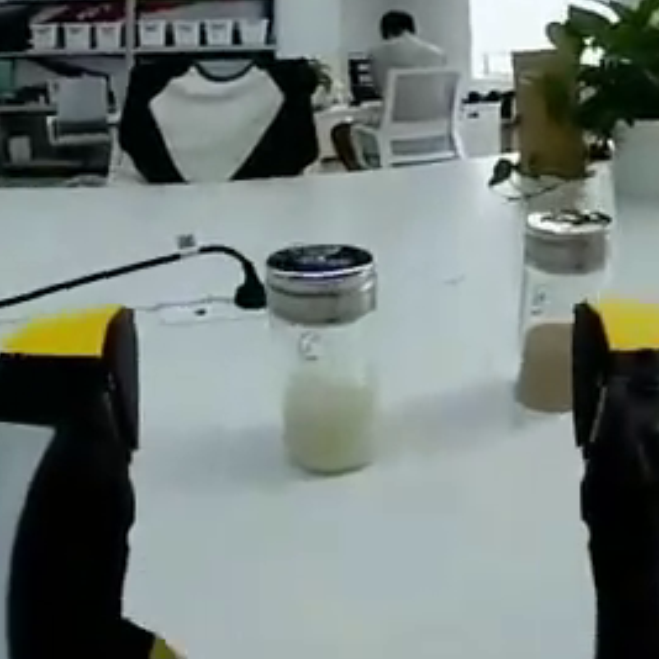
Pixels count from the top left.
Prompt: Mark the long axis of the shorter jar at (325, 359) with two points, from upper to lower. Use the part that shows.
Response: (318, 244) and (334, 473)

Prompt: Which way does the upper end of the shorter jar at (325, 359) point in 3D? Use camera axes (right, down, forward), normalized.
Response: (-0.05, -0.88, -0.48)

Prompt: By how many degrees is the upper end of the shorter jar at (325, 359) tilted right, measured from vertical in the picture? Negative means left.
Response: -4

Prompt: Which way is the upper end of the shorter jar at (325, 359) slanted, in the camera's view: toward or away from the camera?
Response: toward

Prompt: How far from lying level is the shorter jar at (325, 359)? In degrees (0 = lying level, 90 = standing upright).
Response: 89°

